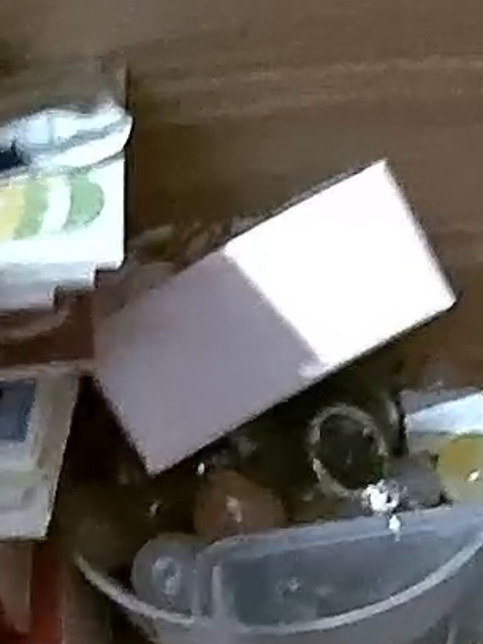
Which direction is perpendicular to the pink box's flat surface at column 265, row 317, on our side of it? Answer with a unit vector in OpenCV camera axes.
(-0.03, 0.19, -0.98)
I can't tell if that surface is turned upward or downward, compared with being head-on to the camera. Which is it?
Down.
